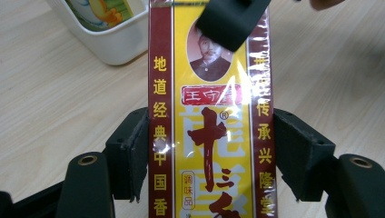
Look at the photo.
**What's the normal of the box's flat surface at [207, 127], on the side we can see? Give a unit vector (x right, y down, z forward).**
x=0.00, y=-0.11, z=-0.99

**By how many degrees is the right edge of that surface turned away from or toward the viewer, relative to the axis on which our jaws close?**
0°

